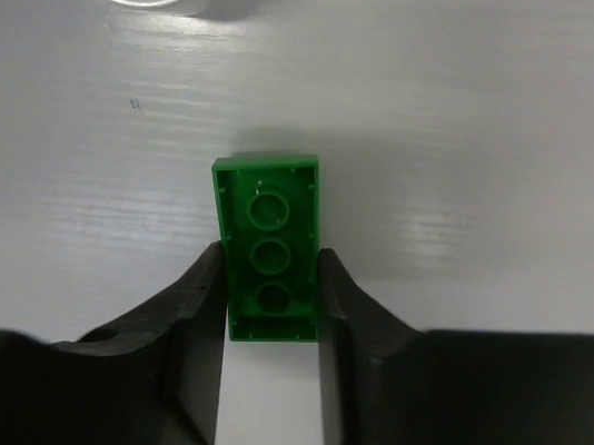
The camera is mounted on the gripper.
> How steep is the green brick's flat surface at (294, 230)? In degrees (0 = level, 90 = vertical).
5°
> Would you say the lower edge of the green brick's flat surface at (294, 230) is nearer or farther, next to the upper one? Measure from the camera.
farther
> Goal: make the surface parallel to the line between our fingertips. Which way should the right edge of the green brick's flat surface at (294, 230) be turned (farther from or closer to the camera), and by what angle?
turn it 1° closer to the camera
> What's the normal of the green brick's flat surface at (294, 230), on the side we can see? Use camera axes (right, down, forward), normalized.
x=0.02, y=0.33, z=-0.94
